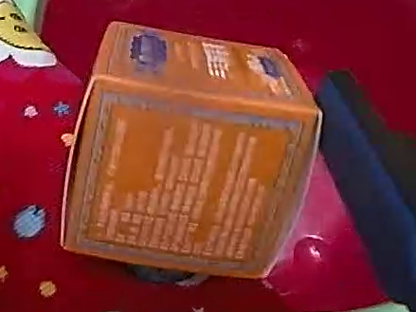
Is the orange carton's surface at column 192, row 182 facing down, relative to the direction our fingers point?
No.

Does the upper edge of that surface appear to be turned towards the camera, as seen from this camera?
Yes.

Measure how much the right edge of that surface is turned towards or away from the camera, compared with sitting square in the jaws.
Towards by 3°.

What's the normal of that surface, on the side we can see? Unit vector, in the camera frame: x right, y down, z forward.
[0.07, 0.46, -0.89]

